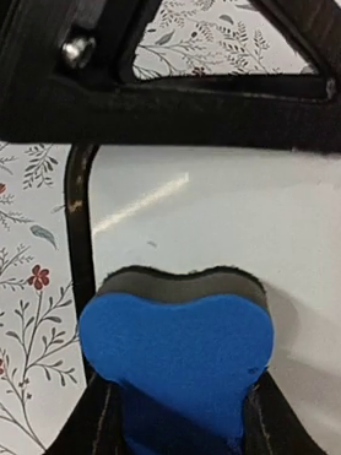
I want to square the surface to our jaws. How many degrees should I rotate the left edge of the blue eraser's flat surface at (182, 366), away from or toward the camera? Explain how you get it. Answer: Normal (right, down, forward): (-0.09, 0.26, -0.96)
Line between the fingertips: (1.00, -0.02, -0.02)
Result: Turn it toward the camera by 4°.
